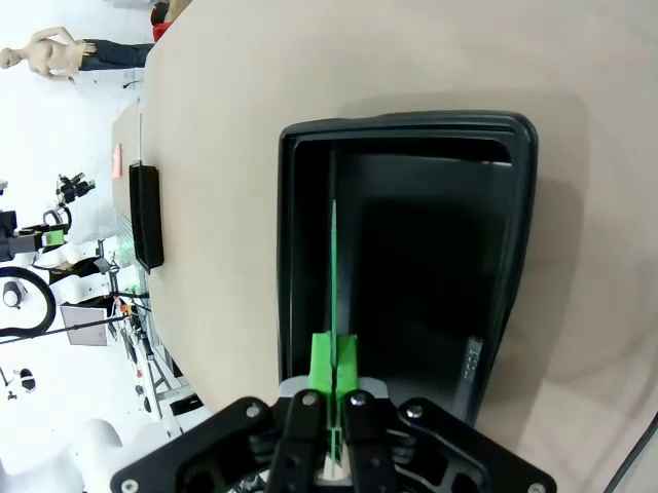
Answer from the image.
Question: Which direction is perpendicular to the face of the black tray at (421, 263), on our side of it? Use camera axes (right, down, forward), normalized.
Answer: [-0.78, 0.12, -0.62]

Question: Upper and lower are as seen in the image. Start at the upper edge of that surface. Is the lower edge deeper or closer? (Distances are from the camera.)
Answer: deeper

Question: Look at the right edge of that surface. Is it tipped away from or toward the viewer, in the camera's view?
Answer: toward

